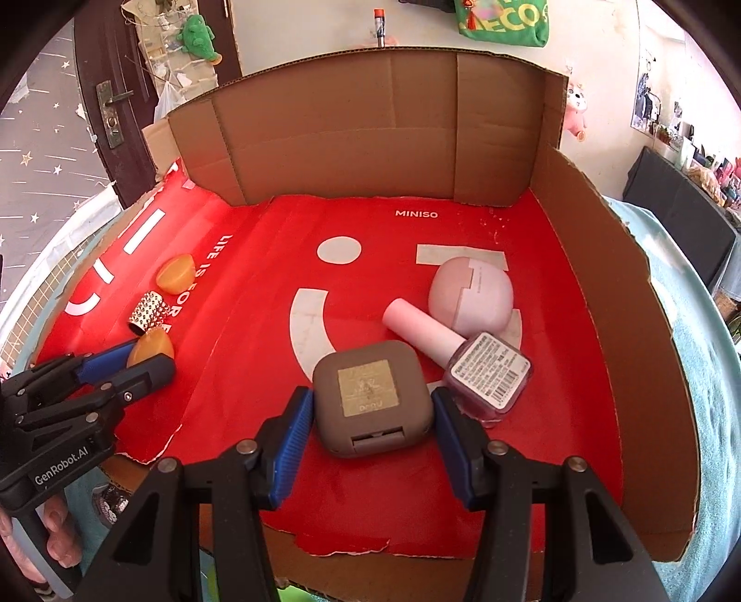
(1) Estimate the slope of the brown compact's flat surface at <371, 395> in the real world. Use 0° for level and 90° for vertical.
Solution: 4 deg
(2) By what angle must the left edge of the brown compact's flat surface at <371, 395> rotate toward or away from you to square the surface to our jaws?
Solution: Turn it toward me by 7 deg
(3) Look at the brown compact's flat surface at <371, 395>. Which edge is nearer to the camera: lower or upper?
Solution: The lower edge
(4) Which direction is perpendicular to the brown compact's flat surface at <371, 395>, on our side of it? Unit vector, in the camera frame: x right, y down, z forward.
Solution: [-0.12, -0.68, -0.72]
